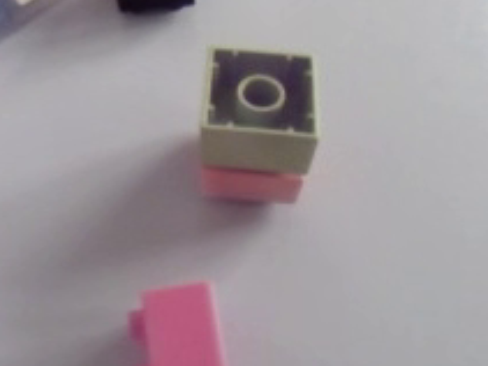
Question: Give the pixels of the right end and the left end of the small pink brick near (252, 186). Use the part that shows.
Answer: (303, 190) and (201, 182)

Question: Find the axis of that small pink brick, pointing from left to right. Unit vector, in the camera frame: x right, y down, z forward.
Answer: [1.00, 0.07, -0.01]

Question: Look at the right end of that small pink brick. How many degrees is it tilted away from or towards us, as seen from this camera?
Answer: 0 degrees

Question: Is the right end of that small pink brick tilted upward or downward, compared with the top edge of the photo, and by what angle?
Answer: 4 degrees downward

